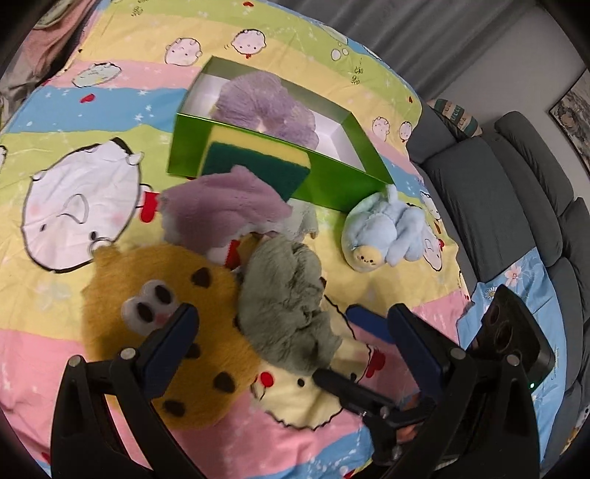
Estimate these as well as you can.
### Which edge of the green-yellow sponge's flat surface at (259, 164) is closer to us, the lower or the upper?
the upper edge

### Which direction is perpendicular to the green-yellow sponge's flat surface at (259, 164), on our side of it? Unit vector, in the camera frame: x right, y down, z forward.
x=0.21, y=0.80, z=-0.57

